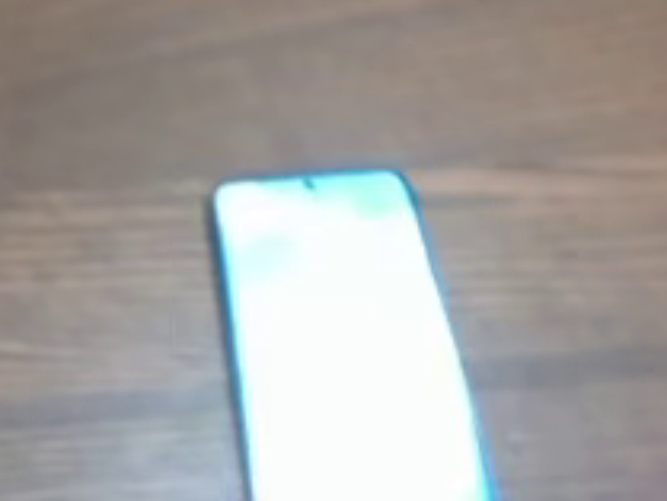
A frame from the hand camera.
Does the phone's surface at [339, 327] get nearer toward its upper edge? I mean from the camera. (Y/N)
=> N
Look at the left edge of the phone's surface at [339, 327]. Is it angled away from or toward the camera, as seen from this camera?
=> toward
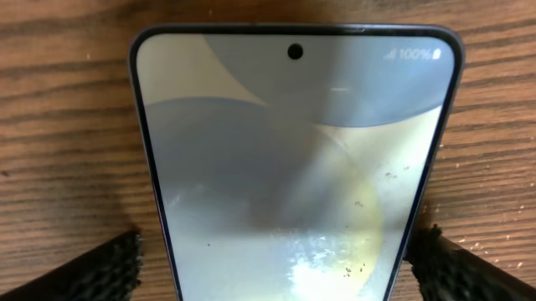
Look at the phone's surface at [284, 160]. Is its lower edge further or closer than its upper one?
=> further
